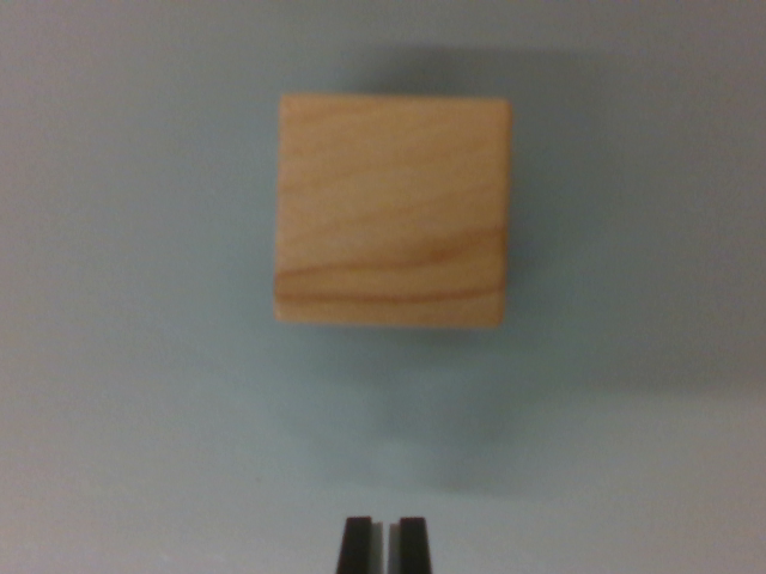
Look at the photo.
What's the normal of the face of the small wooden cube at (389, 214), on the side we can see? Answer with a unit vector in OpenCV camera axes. [-0.01, 0.05, -1.00]
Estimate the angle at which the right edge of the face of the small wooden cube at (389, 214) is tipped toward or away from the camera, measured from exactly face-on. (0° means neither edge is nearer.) 0°.
